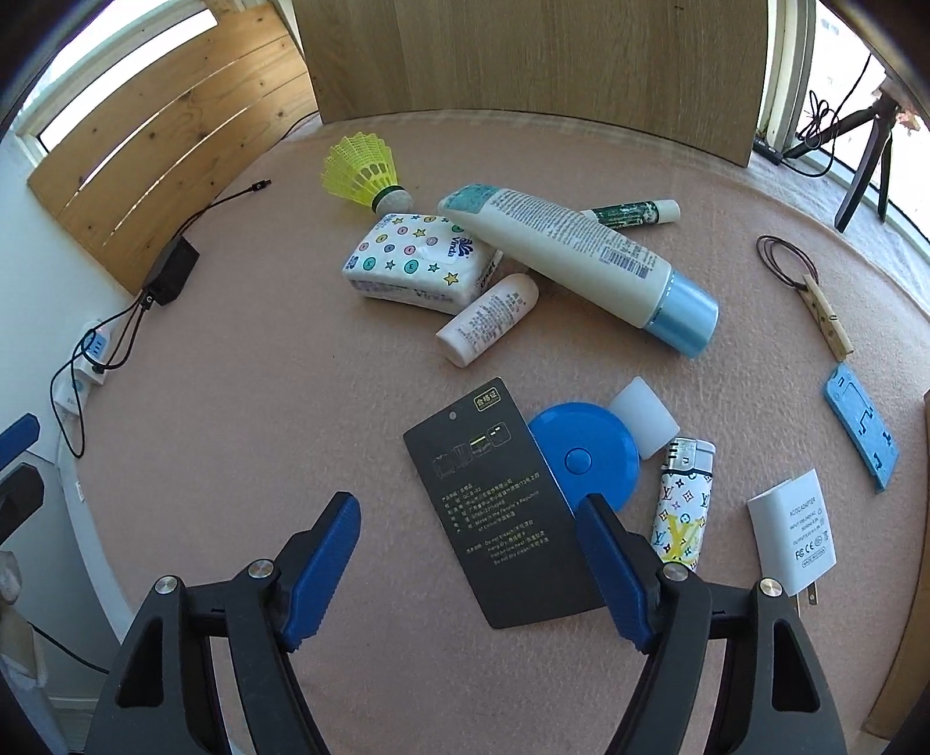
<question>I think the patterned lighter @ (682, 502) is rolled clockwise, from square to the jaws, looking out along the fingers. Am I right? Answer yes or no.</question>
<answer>yes</answer>
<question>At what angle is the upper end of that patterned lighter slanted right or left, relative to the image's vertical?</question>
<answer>5 degrees right</answer>
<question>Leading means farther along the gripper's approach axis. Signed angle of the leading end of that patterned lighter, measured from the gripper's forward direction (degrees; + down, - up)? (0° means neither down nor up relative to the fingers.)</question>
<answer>-53</answer>
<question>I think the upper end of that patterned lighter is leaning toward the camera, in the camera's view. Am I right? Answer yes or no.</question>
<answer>no</answer>
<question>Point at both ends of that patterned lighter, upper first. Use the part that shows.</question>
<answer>(685, 437) and (674, 567)</answer>
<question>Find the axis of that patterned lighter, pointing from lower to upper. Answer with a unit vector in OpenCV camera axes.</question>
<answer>x=0.22, y=-0.88, z=0.42</answer>
